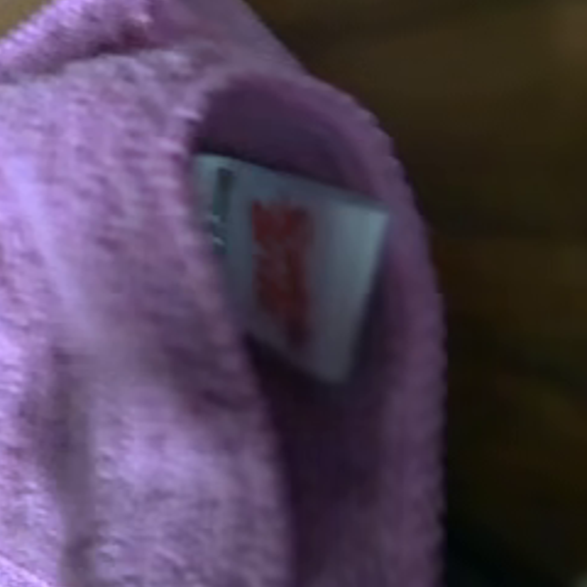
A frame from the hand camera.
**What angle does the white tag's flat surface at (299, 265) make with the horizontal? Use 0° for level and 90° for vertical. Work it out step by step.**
Normal (right, down, forward): (-0.41, 0.19, -0.89)
Up: (-0.44, 0.08, -0.89)
Result: 6 degrees

